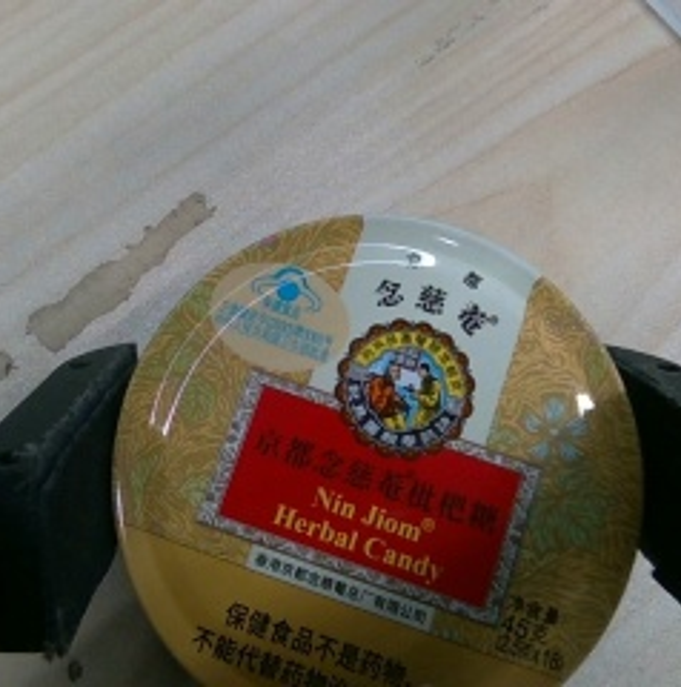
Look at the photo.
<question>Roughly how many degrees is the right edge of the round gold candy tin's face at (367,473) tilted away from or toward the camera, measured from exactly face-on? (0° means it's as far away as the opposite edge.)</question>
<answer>5° away from the camera</answer>
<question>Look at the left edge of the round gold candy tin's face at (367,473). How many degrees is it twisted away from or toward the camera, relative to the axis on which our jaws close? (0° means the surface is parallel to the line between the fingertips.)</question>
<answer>0°</answer>
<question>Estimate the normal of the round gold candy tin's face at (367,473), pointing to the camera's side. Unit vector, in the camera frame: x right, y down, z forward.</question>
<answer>(0.05, -0.15, -0.99)</answer>
